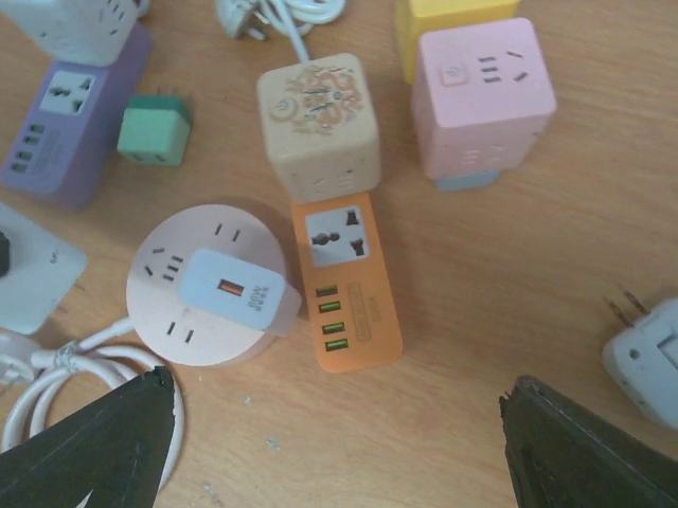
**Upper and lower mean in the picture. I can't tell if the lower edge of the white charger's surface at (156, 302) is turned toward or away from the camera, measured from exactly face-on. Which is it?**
toward

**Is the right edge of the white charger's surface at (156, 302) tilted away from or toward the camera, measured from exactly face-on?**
toward

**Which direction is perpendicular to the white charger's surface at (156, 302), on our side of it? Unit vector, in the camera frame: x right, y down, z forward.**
(-0.08, -0.27, -0.96)

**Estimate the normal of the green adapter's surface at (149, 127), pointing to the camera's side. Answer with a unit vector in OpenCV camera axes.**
(-0.07, -0.24, -0.97)

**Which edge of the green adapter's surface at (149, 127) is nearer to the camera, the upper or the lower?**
lower

